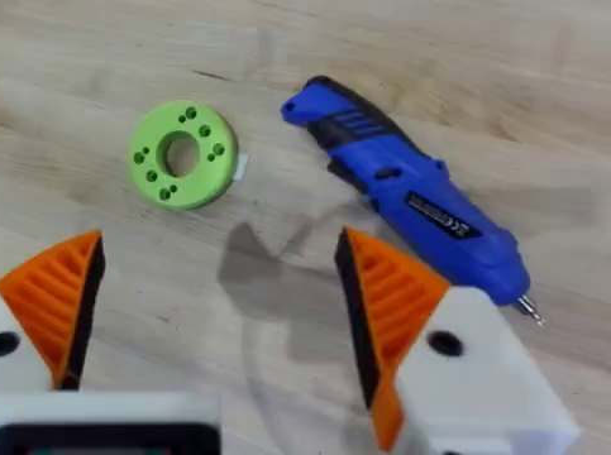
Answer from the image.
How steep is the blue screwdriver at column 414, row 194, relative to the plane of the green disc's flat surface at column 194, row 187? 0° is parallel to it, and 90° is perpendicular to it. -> 0 degrees
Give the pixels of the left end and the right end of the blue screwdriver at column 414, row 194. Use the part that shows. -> column 303, row 84 and column 545, row 323
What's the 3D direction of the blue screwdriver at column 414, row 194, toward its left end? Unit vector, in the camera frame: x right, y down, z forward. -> (-0.68, -0.74, 0.04)
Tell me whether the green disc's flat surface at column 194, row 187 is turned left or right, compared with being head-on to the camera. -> left
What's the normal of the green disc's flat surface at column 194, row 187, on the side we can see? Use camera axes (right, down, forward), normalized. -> (-0.07, 0.00, -1.00)
